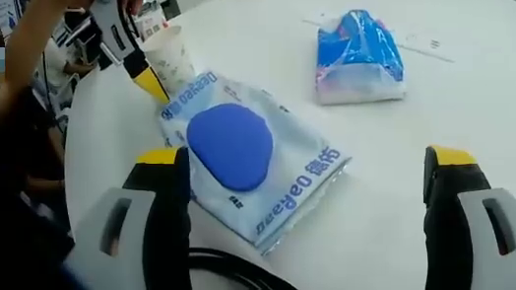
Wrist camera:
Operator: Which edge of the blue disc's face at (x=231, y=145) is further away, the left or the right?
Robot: Left
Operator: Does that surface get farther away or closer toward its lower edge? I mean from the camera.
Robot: Closer
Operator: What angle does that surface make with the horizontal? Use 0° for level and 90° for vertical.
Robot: 6°
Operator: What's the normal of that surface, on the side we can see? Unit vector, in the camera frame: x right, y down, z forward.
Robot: (-0.32, -0.45, -0.83)
